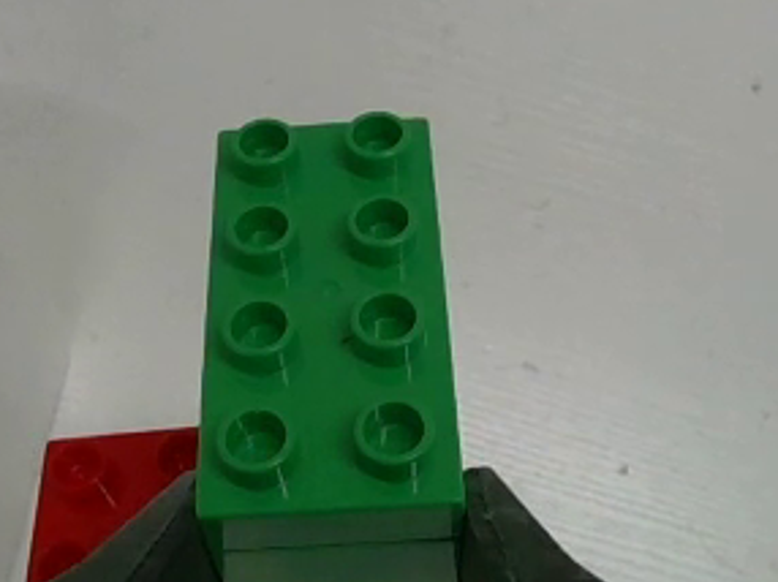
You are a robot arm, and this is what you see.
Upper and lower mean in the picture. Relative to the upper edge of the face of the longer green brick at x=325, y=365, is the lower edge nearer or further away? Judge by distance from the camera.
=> Nearer.
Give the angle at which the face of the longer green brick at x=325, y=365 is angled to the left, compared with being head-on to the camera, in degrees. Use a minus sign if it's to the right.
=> 5
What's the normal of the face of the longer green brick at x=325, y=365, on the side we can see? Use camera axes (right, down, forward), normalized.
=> (-0.02, -0.53, -0.85)
